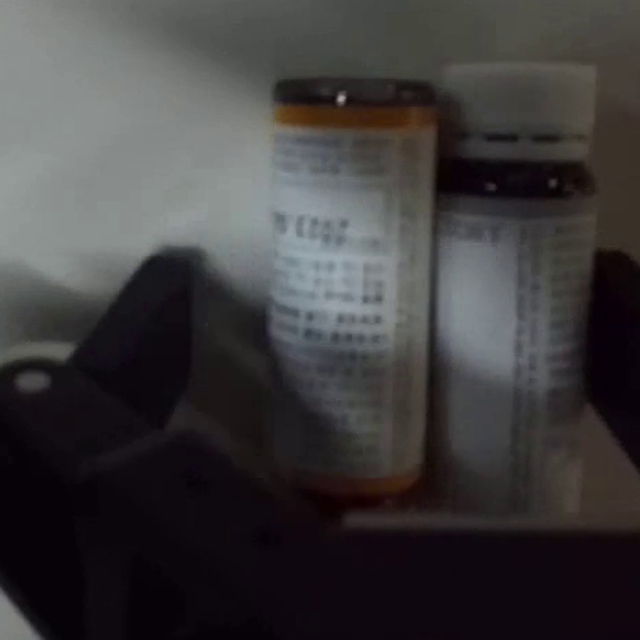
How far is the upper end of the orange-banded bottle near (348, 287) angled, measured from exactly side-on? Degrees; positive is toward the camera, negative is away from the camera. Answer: 12
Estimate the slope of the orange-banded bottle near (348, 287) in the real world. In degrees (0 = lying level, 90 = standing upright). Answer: 2°
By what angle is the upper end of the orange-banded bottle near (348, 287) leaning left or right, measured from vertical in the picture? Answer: 0°
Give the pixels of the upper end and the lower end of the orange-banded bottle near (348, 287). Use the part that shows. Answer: (349, 77) and (346, 506)
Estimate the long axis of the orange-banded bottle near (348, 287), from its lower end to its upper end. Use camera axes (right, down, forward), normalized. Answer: (0.01, -0.97, -0.23)
